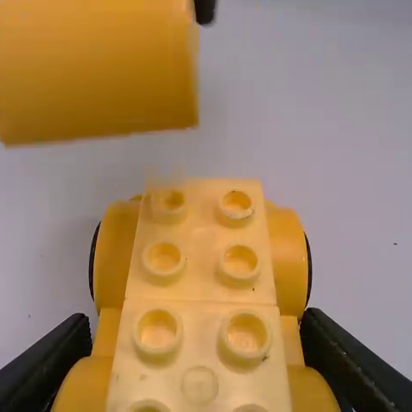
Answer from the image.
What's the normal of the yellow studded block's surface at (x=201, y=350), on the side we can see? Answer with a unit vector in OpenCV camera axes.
[0.03, -0.65, -0.76]
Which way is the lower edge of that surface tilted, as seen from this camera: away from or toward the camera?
toward the camera
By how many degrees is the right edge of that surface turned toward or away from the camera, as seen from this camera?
1° away from the camera
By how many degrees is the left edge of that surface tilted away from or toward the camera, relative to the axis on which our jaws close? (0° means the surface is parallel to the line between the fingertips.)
0°
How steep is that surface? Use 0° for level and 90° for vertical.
1°
